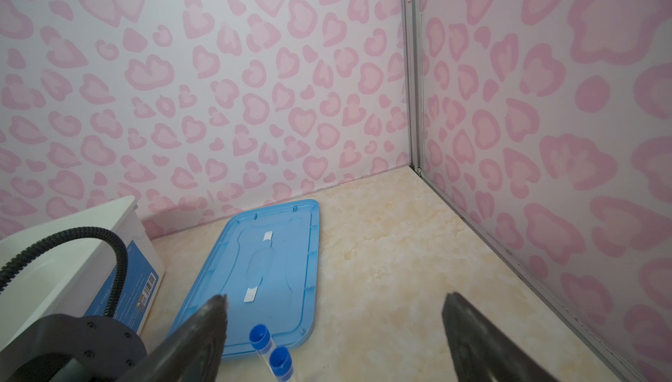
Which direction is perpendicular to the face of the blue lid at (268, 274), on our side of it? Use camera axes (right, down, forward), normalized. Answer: (-0.20, -0.82, -0.54)
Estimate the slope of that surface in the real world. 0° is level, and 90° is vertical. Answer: 1 degree
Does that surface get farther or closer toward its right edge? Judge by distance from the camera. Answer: Closer
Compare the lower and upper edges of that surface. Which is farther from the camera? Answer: The upper edge
